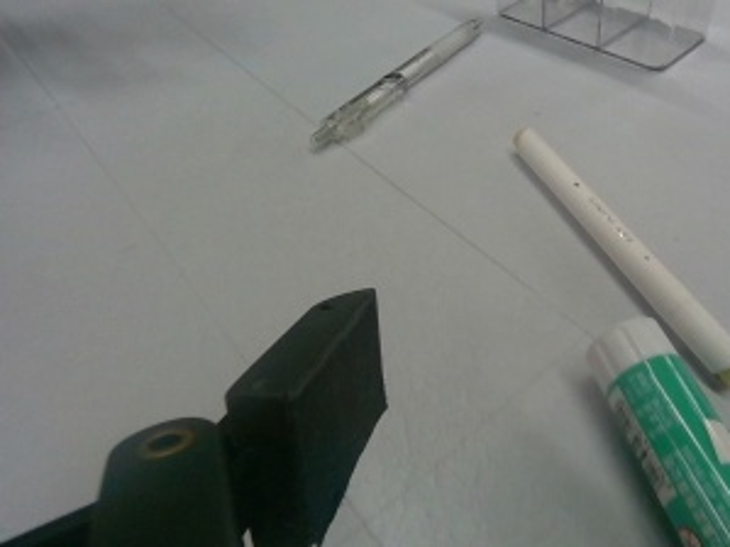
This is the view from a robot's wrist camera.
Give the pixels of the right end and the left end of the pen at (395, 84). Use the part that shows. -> (480, 22) and (312, 146)
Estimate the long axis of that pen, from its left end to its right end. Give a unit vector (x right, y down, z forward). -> (0.63, -0.66, 0.41)
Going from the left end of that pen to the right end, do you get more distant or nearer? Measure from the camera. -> more distant
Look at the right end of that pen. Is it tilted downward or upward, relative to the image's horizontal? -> up
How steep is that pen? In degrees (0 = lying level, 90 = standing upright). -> 0°
